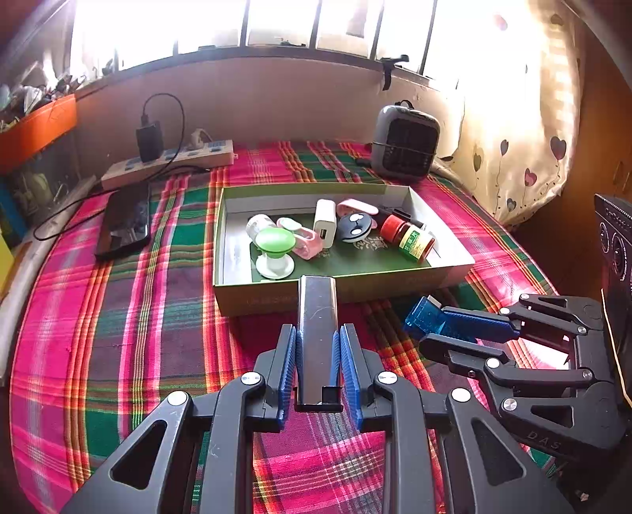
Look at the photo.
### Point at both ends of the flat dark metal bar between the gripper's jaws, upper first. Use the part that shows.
(319, 275) and (319, 413)

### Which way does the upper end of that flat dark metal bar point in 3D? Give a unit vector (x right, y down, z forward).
(0.01, -0.71, 0.71)

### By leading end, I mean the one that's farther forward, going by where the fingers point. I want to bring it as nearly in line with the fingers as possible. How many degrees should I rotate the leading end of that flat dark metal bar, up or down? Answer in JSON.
{"turn": "down", "degrees": 32}

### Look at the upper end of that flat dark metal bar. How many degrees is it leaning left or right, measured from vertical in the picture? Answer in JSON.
{"direction": "none", "degrees": 0}

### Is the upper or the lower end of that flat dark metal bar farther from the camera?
Upper.

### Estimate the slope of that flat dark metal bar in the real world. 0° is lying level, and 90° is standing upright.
1 deg.

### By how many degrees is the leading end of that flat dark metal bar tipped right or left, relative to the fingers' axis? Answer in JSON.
{"direction": "right", "degrees": 1}

